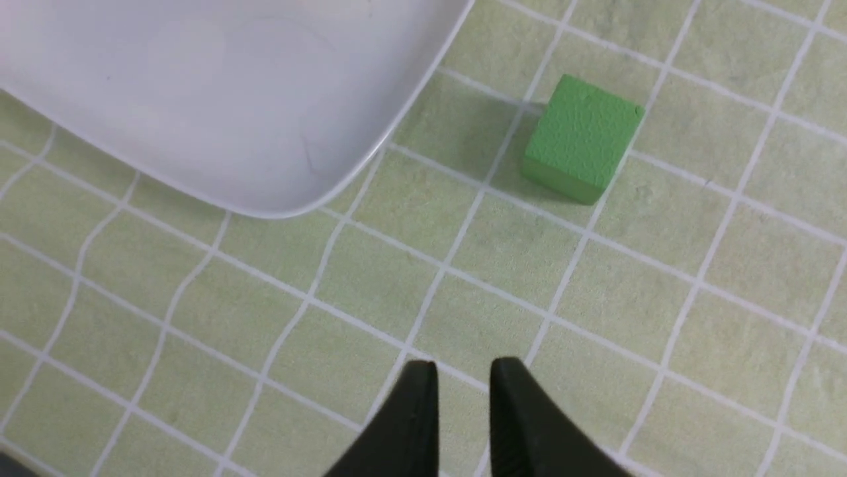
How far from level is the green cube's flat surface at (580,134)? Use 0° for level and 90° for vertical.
1 degree

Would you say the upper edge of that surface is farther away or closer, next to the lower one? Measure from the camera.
Farther away

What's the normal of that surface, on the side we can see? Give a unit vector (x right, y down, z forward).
x=-0.12, y=-0.15, z=-0.98

